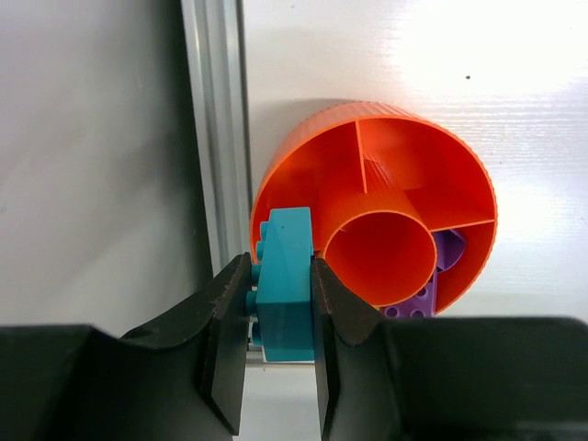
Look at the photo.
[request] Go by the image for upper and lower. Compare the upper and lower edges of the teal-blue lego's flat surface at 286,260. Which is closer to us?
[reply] the lower edge
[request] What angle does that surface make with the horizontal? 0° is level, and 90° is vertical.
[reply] 83°
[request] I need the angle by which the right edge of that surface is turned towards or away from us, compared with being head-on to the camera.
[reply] 6° towards us
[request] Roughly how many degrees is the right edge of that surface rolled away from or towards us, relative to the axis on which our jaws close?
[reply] 3° towards us
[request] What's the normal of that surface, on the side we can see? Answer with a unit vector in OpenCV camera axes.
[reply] (-0.06, -0.86, -0.51)
